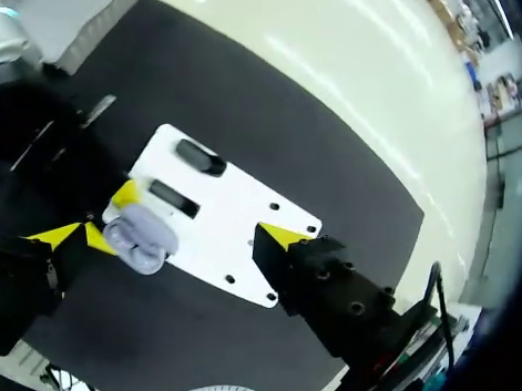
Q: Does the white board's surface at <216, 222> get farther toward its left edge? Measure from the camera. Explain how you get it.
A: Normal (right, down, forward): (0.39, 0.01, -0.92)
Result: Nope.
